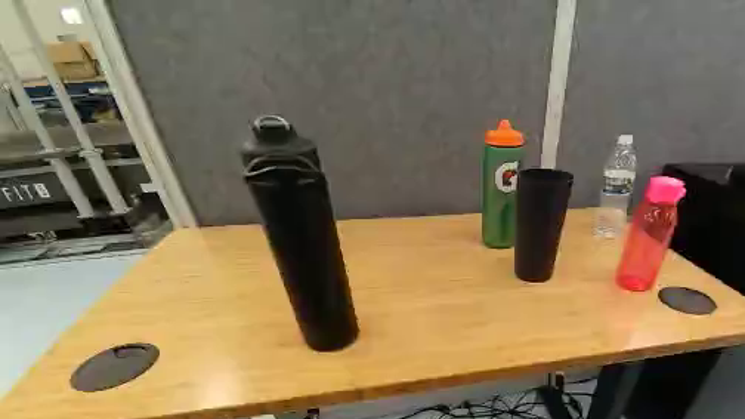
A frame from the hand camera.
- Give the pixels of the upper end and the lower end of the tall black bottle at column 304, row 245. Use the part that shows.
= column 269, row 116 and column 334, row 350
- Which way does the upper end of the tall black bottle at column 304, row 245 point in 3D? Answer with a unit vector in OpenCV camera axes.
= x=-0.08, y=-0.94, z=-0.33
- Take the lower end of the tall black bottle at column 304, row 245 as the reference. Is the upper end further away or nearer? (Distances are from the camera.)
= Nearer
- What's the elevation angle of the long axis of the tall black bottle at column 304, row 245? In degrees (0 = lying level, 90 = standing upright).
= 87 deg
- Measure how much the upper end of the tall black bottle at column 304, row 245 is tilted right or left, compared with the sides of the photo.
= Left by 15 deg
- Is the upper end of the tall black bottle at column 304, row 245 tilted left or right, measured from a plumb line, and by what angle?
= Right by 1 deg
